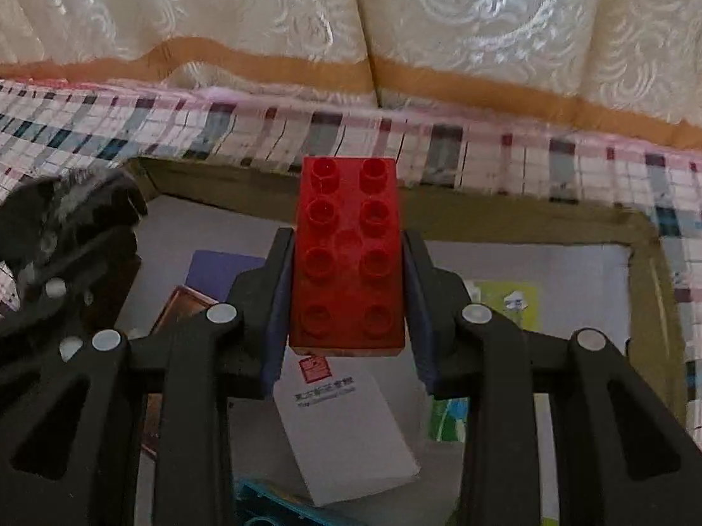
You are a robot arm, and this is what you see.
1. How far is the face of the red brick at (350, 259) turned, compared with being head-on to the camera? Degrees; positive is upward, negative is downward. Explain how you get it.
Normal (right, down, forward): [-0.02, -0.34, -0.94]
Result: 20
